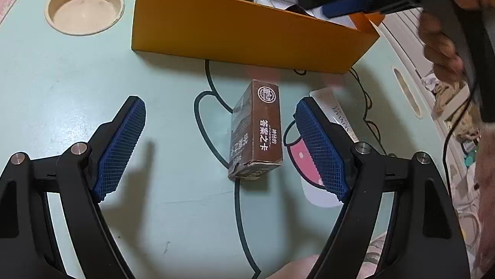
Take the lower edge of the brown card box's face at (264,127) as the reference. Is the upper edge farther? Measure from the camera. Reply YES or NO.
YES

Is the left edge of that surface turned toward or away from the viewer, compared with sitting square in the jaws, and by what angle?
Toward by 13 degrees.

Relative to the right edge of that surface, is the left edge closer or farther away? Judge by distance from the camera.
Closer.

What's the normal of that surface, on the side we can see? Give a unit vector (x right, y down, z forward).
x=0.33, y=-0.37, z=-0.87

